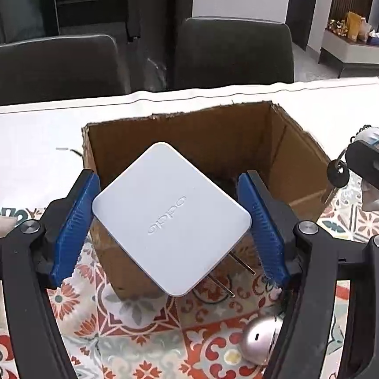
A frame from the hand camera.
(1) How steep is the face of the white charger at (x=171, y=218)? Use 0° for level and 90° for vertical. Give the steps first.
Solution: Normal (right, down, forward): x=-0.02, y=-0.31, z=-0.95
Up: x=0.06, y=-0.61, z=-0.79
Result: 21 degrees
